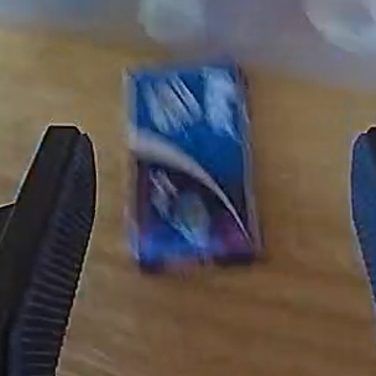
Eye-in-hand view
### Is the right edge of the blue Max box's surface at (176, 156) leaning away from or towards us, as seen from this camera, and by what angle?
towards by 8°

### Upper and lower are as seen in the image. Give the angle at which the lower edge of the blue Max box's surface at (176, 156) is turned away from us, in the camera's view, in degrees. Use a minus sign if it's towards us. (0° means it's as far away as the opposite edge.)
-25

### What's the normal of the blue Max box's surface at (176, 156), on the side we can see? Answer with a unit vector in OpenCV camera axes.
x=-0.11, y=-0.38, z=-0.92

